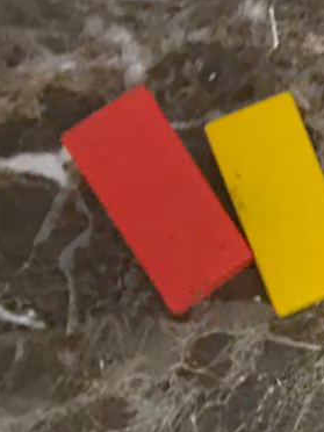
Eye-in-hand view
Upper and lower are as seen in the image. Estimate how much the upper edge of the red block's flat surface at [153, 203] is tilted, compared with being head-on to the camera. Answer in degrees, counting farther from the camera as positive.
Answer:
11
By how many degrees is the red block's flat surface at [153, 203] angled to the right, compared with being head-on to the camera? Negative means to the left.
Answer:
-9
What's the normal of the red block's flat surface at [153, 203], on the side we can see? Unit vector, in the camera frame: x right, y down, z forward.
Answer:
(-0.14, -0.17, -0.98)
